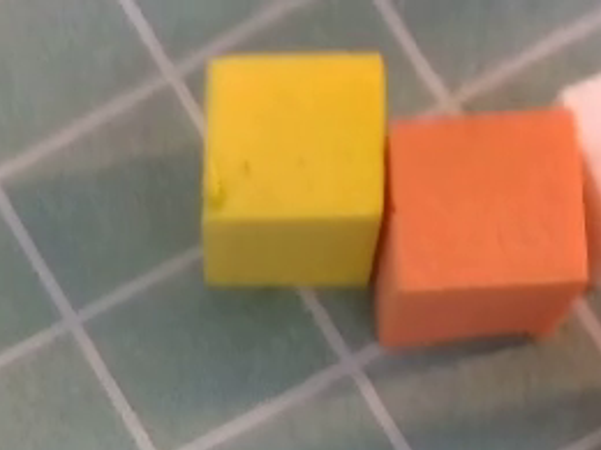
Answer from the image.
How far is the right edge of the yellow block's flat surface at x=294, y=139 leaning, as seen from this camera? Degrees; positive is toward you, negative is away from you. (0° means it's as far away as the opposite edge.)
2
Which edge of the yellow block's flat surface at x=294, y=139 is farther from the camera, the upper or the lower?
Upper.
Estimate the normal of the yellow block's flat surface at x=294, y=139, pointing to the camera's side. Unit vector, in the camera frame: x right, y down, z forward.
x=-0.02, y=-0.39, z=-0.92
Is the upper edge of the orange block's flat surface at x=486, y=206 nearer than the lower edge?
No.
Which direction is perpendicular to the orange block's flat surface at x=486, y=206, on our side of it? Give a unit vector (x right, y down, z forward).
x=0.01, y=-0.41, z=-0.91
